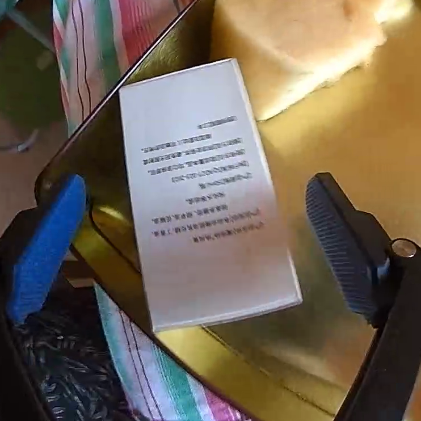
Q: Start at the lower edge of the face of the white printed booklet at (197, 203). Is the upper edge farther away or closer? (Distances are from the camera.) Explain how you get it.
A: Normal (right, down, forward): [-0.12, -0.17, -0.98]
Result: farther away
